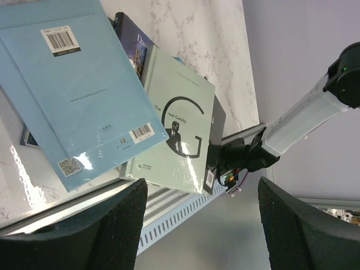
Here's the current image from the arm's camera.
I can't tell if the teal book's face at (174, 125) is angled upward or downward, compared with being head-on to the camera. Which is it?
Up.
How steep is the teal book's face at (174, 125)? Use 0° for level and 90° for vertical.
9 deg.
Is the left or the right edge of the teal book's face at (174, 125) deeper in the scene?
Right.
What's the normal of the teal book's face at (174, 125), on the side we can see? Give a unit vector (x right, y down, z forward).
x=0.63, y=-0.15, z=-0.76
